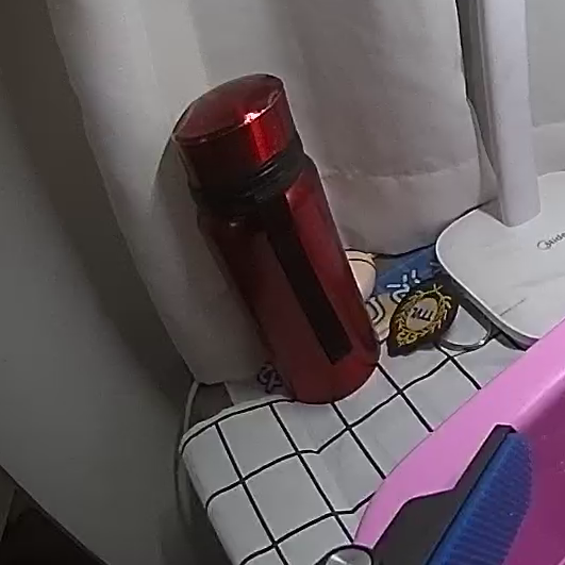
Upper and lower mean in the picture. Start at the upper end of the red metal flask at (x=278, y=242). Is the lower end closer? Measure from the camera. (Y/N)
N

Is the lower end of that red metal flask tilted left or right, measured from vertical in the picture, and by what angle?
23° right

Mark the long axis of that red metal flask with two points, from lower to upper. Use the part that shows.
(x=352, y=394) and (x=221, y=85)

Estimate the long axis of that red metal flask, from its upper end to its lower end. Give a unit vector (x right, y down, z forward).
x=0.40, y=0.78, z=0.48

